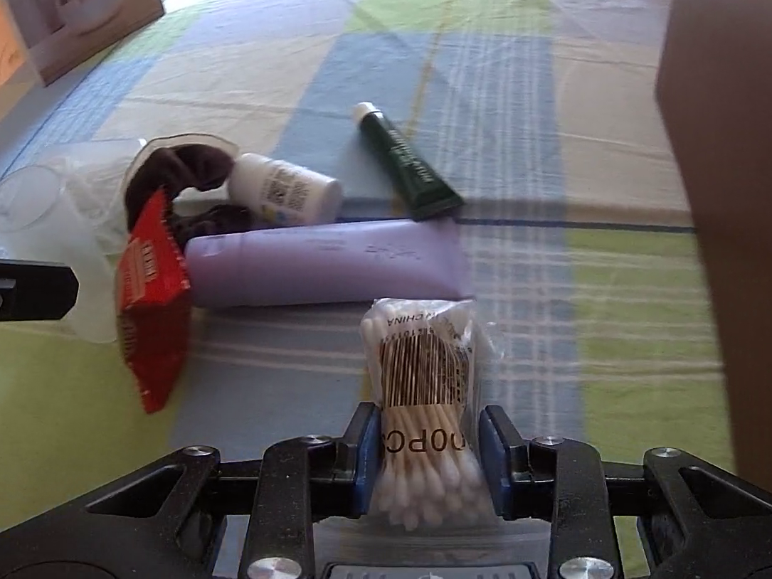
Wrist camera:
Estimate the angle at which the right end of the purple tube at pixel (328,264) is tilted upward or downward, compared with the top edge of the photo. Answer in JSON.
{"direction": "up", "degrees": 3}
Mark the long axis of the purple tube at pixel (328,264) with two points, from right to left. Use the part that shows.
(472,257) and (185,272)
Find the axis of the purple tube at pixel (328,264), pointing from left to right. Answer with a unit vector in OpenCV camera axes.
(0.98, -0.06, 0.18)
